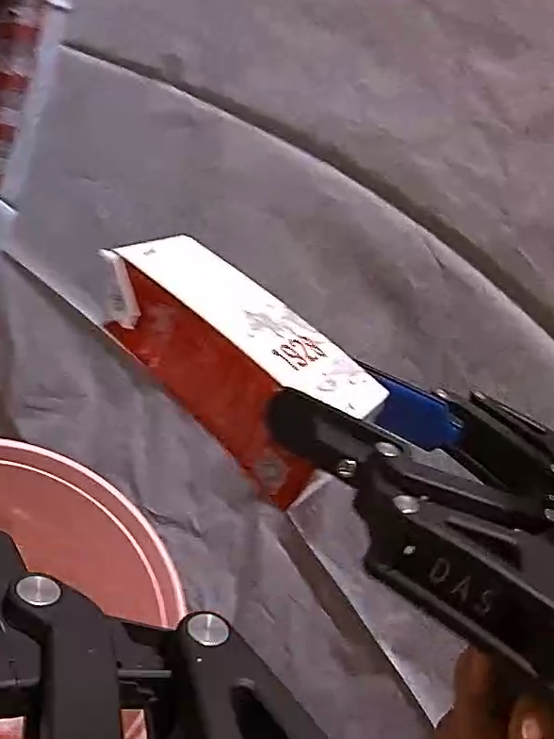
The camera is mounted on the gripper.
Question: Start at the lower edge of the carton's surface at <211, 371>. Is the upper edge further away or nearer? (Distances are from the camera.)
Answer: Nearer.

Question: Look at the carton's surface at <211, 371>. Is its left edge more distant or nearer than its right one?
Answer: More distant.

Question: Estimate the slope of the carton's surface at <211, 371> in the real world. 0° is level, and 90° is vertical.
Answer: 84°.

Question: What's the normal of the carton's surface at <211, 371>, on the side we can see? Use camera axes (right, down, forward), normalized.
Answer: x=-0.52, y=0.22, z=-0.83

